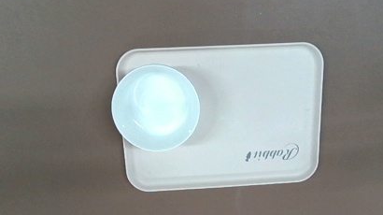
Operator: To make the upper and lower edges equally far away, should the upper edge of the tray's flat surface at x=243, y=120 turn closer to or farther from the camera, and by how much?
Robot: turn it farther from the camera by 13 degrees
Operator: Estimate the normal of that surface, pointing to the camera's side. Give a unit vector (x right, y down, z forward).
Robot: (0.05, 0.18, -0.98)
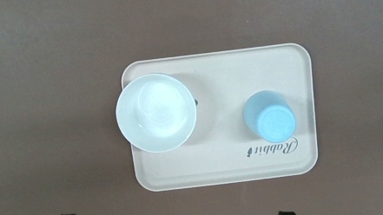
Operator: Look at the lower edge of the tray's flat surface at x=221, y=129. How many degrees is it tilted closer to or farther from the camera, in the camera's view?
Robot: farther from the camera by 14 degrees
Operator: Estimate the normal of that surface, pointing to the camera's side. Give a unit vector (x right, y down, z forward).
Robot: (-0.02, 0.17, -0.98)
